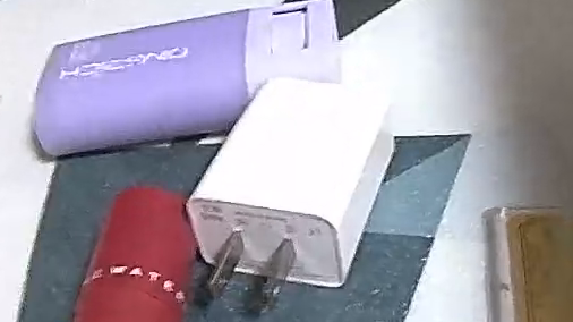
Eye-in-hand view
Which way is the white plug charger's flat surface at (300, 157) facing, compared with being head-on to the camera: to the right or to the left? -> Left
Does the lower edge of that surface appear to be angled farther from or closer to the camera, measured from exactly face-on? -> Closer
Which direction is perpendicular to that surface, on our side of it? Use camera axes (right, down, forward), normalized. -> [-0.13, -0.74, -0.66]
